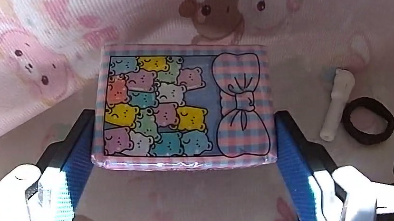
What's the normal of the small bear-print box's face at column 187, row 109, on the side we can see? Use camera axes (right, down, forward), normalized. x=0.07, y=-0.29, z=-0.95
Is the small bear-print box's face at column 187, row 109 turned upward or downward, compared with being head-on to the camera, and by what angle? 17 deg up
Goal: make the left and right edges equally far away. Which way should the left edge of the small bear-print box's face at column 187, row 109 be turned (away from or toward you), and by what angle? turn it 2 deg away from me
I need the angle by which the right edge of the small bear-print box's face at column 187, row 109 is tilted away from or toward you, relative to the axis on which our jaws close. 1 deg away
